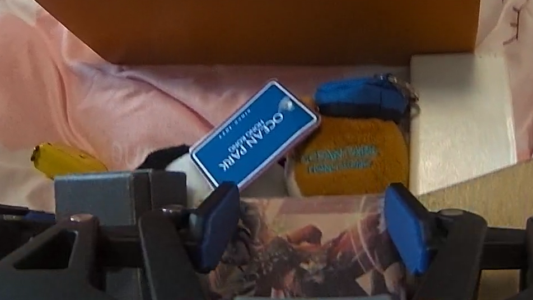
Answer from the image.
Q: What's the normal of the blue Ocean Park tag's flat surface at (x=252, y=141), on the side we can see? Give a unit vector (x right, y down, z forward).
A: x=-0.32, y=-0.47, z=-0.82
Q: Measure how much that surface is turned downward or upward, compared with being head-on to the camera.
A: 32 deg upward.
